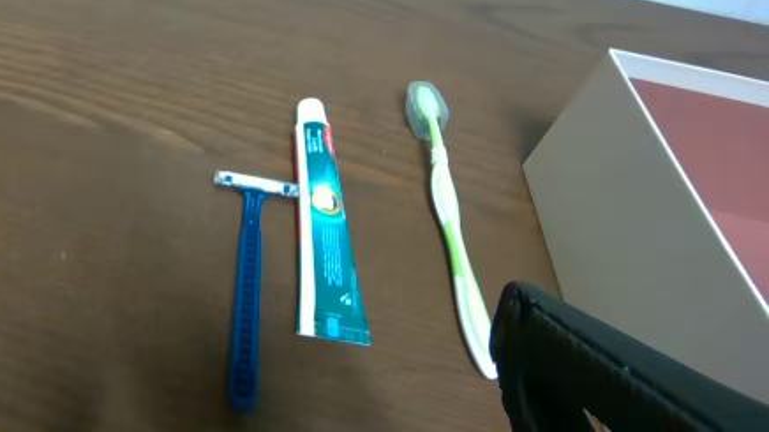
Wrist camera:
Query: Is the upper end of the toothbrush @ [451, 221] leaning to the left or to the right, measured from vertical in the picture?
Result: Left.
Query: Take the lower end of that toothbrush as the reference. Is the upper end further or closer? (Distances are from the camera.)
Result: Further.
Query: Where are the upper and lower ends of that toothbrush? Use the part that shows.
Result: [420, 80] and [485, 378]
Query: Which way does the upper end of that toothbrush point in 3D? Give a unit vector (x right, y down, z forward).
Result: x=-0.09, y=-0.83, z=0.55
